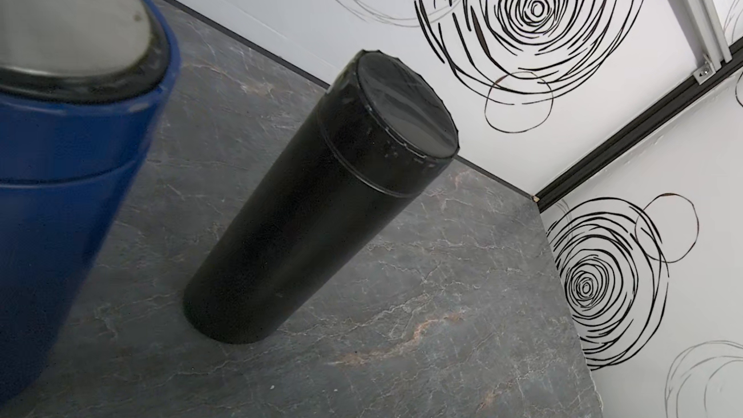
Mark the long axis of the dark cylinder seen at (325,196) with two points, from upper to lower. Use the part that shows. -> (424,81) and (207,335)
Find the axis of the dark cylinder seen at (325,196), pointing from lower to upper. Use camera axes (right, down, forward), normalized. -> [0.52, -0.55, -0.65]
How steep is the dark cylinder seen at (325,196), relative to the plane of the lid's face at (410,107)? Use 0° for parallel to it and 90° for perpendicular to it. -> 89°
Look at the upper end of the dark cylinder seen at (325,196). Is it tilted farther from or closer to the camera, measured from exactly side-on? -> closer to the camera
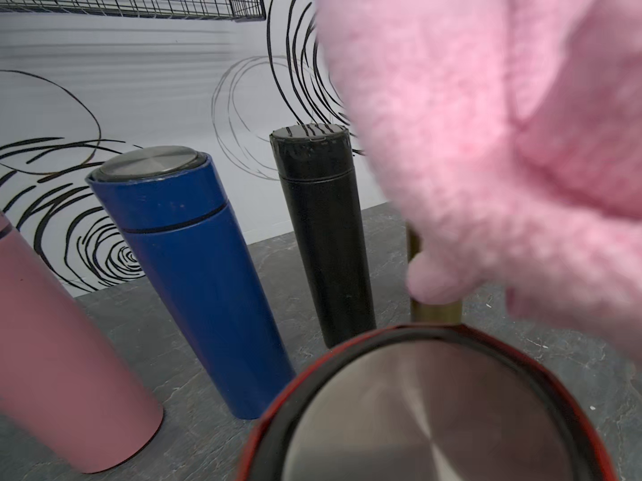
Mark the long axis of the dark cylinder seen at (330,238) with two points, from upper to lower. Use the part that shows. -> (300,125) and (356,339)
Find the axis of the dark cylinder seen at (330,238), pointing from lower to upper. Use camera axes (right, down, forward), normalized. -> [-0.23, -0.86, -0.46]
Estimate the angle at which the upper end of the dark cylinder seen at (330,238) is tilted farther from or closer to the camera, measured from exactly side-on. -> closer to the camera by 30°
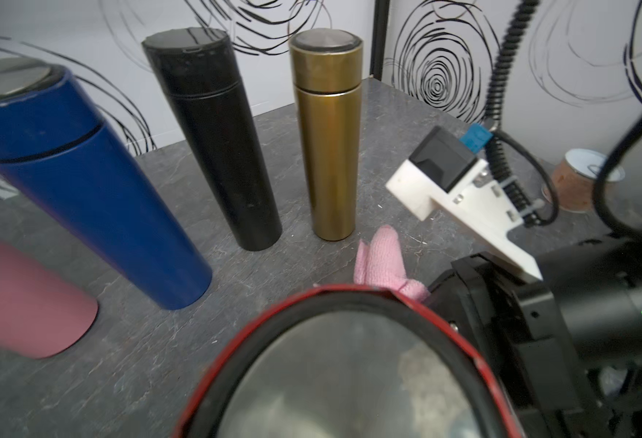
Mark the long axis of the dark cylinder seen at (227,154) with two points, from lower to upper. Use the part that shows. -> (262,250) and (181,28)
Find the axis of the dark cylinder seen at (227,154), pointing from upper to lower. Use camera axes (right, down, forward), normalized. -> [0.05, 0.68, 0.73]
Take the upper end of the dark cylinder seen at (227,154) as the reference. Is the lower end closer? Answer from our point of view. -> no
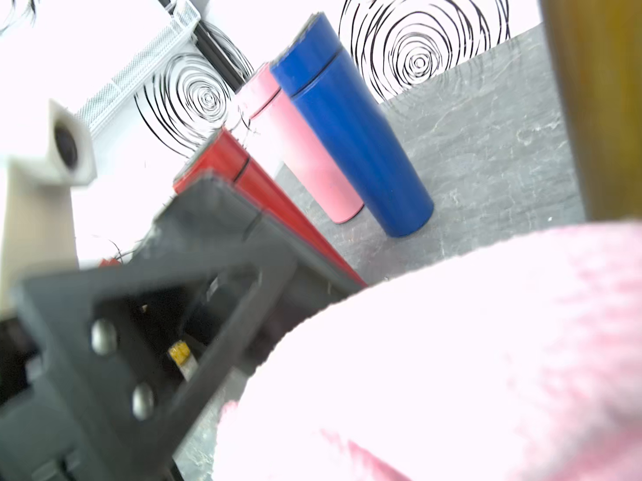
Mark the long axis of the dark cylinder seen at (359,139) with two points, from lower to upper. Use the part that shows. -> (417,229) and (293,37)
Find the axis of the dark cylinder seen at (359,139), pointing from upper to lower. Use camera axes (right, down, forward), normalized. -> [0.60, 0.62, 0.50]
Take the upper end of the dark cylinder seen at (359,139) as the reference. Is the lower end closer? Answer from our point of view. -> no
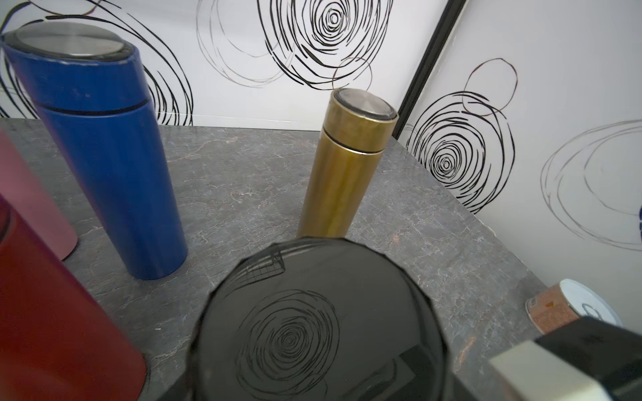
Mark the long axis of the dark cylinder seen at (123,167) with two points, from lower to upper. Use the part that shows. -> (164,275) and (66,21)
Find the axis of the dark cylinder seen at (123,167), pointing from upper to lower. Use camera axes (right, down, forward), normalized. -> [-0.24, 0.73, 0.64]
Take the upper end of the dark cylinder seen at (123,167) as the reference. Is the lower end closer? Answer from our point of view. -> no
